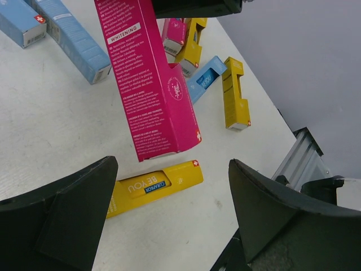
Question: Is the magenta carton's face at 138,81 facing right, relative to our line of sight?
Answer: nope

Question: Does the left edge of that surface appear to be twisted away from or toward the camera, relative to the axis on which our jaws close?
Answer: away

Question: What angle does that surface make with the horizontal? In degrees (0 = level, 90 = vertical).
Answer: 58 degrees

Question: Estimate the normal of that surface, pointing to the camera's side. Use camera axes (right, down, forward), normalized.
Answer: (-0.33, 0.11, -0.94)

